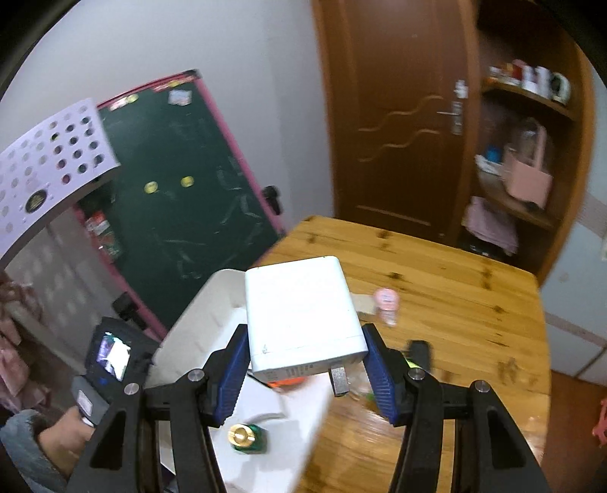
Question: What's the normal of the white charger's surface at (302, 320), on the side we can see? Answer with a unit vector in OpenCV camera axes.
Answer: (-0.06, -0.75, -0.65)

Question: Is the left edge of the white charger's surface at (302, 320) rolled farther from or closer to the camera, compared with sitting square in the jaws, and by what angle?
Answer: farther from the camera by 3°

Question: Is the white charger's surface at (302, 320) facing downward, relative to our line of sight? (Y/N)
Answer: N

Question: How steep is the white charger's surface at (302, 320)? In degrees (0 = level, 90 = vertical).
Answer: 6°

